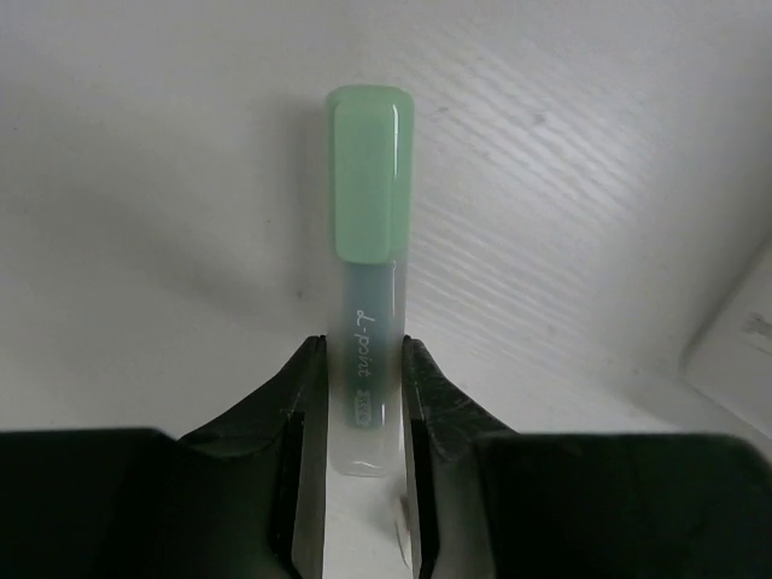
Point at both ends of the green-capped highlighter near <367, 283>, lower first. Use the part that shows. <365, 476> and <370, 86>
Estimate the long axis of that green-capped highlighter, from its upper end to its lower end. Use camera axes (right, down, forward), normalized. x=-0.03, y=0.94, z=0.33
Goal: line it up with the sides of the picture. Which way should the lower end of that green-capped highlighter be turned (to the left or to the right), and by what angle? Turn it 1° right
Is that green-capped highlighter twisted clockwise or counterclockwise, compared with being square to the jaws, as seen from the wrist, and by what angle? 2° CW
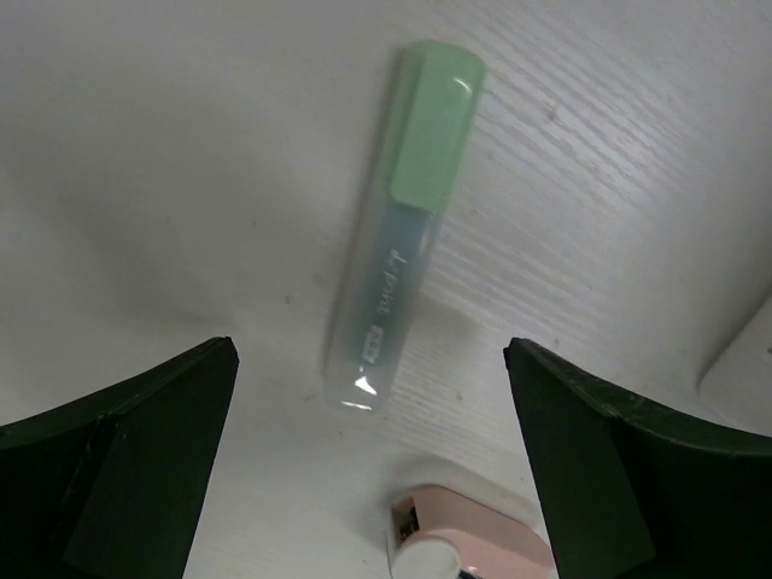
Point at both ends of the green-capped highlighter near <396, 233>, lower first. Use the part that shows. <348, 407> and <449, 44>
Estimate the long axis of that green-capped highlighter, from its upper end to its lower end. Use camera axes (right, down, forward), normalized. x=-0.25, y=0.90, z=0.34
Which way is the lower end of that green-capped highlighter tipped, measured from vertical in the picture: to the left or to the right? Left
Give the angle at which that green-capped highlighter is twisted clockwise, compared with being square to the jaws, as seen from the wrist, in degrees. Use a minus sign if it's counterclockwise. 17
